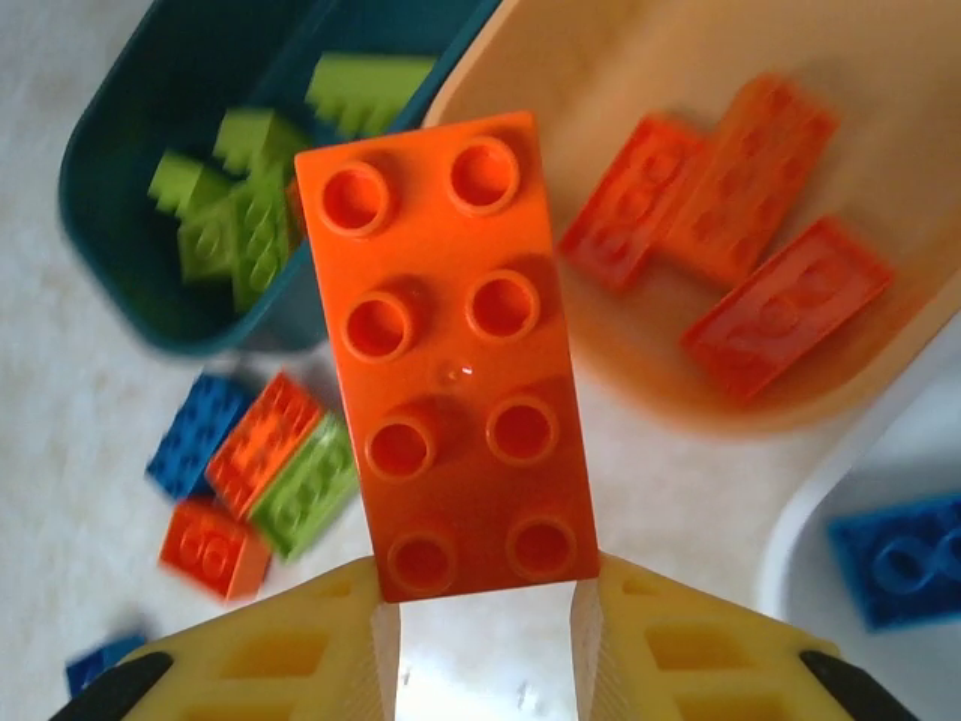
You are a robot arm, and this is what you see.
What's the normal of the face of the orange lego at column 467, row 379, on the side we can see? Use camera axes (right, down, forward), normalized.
[0.00, 0.10, -0.99]

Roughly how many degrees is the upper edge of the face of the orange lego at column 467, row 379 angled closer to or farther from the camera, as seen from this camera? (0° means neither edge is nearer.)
8° closer

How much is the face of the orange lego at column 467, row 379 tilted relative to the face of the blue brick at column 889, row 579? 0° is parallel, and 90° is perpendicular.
27°

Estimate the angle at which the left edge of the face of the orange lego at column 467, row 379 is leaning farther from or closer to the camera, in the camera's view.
1° farther

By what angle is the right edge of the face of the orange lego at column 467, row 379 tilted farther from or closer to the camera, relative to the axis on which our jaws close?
0°

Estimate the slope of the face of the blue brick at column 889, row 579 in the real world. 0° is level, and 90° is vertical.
1°

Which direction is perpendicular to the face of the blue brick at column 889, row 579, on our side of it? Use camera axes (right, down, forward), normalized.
[-0.40, -0.13, -0.91]

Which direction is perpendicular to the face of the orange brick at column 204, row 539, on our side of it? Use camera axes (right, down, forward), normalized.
[-0.36, -0.18, -0.92]

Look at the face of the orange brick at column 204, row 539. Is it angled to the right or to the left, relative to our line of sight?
Left

